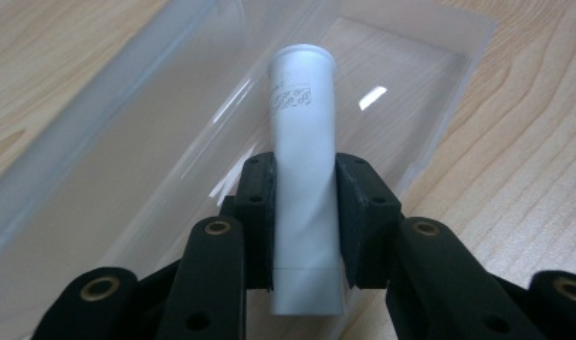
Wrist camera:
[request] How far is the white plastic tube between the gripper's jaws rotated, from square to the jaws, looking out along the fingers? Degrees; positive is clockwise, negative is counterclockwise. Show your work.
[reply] Ends: upper (300, 45); lower (310, 314)
Axis, lower to upper (right, down, forward): x=-0.02, y=-0.96, z=0.29
Fingers: x=-0.04, y=-0.32, z=0.95
Result: -1
